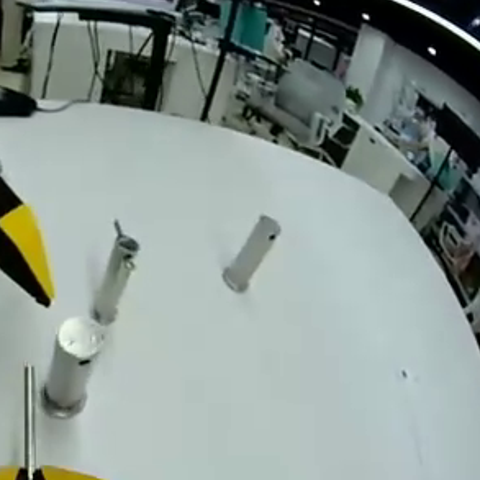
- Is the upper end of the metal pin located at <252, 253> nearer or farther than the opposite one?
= nearer
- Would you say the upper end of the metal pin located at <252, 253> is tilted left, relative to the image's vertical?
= no
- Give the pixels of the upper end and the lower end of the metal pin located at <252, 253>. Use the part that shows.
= <272, 220> and <230, 287>
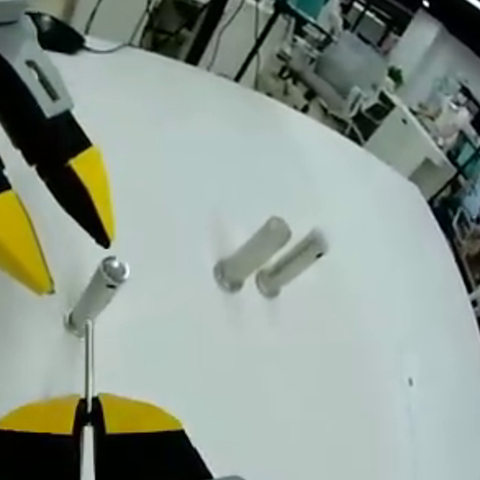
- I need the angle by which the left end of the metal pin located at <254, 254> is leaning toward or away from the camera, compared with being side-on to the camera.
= away from the camera by 37°
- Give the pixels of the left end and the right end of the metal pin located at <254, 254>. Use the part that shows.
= <219, 284> and <287, 223>
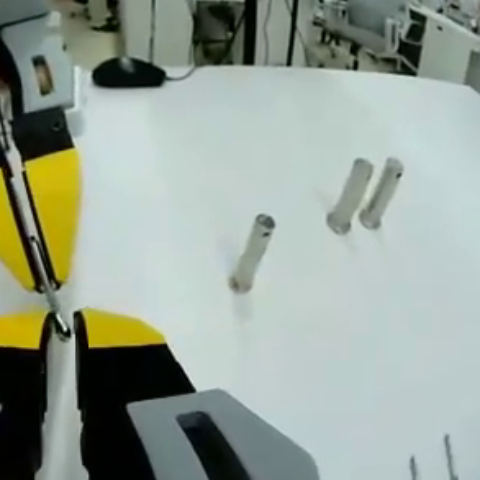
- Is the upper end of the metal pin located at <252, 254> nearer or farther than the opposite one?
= nearer
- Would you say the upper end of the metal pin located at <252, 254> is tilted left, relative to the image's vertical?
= no
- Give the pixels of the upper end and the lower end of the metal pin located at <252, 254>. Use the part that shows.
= <268, 215> and <235, 292>
